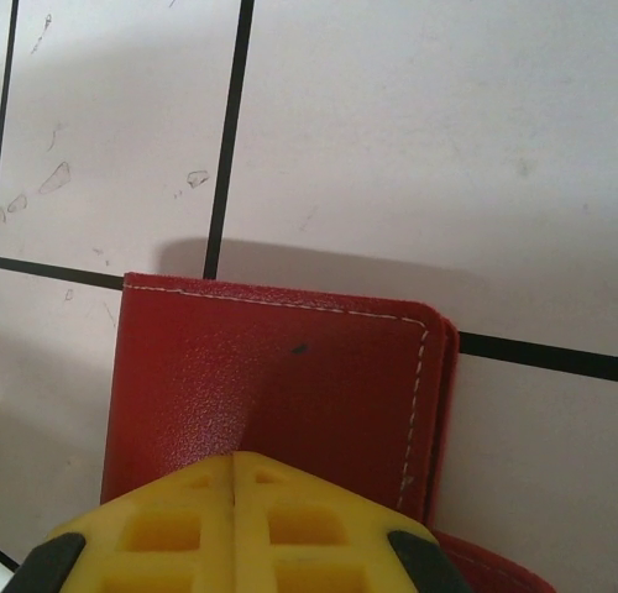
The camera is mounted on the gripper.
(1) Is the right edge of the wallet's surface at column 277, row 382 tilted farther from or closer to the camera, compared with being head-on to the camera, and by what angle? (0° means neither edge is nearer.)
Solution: Closer by 25°
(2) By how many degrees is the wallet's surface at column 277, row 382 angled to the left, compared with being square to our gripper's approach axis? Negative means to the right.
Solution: 34
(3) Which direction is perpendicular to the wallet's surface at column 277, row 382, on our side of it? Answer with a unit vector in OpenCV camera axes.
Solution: [-0.37, -0.02, -0.93]
